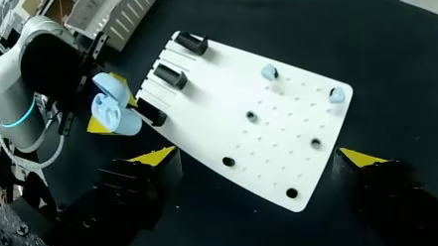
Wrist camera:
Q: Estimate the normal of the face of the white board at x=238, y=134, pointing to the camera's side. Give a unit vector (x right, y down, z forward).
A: (-0.40, -0.22, -0.89)
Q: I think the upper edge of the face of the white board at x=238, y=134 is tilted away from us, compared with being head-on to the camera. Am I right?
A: Yes.
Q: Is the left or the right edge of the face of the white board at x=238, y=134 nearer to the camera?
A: Right.
